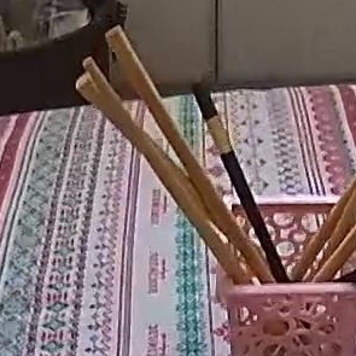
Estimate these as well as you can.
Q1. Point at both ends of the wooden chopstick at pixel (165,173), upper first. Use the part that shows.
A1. (82,63) and (251,282)

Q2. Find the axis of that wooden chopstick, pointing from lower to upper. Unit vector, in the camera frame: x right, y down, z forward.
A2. x=-0.58, y=-0.74, z=-0.35

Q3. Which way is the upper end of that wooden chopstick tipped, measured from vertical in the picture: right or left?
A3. left

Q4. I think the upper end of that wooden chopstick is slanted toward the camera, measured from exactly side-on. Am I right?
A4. yes

